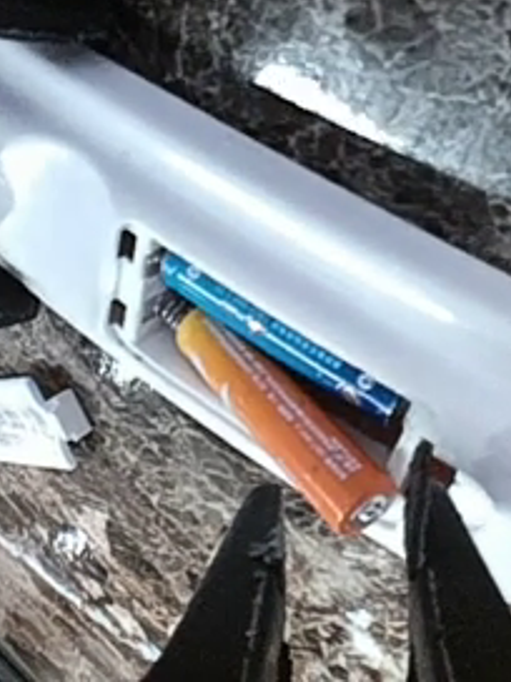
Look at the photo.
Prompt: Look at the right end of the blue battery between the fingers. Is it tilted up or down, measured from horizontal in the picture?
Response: Down

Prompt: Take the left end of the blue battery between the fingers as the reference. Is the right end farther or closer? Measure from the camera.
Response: Closer

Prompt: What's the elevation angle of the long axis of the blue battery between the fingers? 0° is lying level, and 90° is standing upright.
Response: 0°

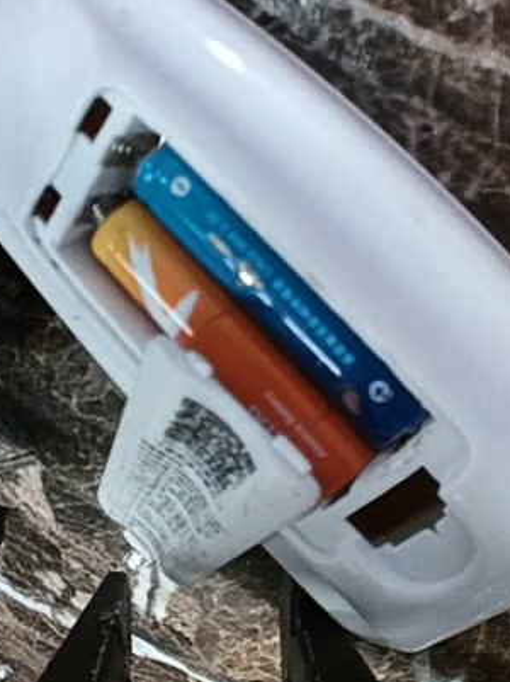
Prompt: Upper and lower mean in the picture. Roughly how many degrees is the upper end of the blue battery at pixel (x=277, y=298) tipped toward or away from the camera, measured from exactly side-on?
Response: 8° away from the camera

